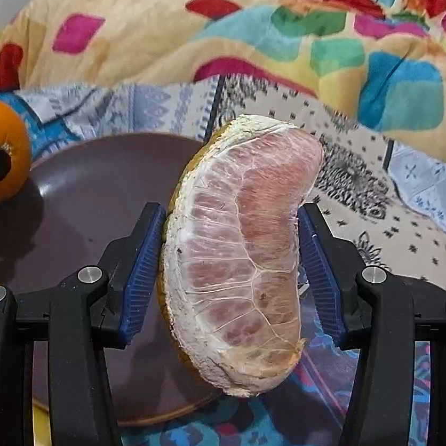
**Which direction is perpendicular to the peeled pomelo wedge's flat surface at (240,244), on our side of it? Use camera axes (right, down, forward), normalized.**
[0.27, -0.32, -0.91]

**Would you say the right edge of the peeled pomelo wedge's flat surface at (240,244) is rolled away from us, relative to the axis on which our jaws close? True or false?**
True.

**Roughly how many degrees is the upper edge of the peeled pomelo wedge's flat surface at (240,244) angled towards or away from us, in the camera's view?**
16° away.

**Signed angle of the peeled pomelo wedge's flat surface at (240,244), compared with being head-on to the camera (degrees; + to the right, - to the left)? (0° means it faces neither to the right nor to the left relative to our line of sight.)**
19

